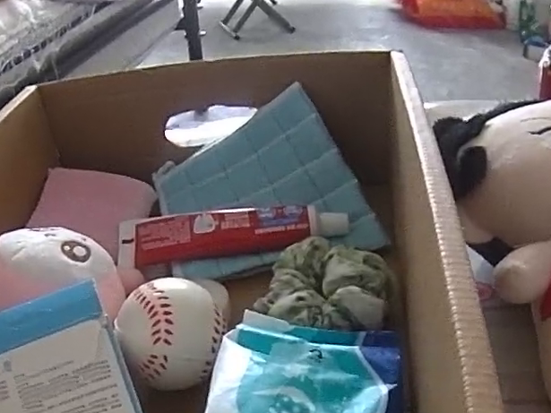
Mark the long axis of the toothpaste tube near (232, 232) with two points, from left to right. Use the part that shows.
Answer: (117, 250) and (348, 218)
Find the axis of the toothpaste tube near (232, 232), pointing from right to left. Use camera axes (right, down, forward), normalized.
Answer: [-0.99, 0.13, 0.00]
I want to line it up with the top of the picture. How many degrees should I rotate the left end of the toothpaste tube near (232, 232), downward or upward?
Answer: Turn it 8° up
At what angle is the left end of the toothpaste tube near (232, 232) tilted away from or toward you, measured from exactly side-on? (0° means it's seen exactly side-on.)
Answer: 4° away
